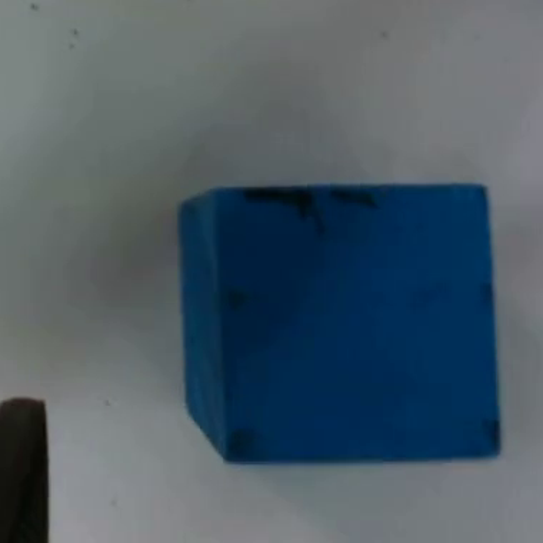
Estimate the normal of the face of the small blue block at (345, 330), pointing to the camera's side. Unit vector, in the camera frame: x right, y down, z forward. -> [0.24, 0.00, -0.97]
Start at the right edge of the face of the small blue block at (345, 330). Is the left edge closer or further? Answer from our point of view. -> Closer
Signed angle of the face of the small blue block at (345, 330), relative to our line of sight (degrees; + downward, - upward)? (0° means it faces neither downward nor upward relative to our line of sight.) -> 4
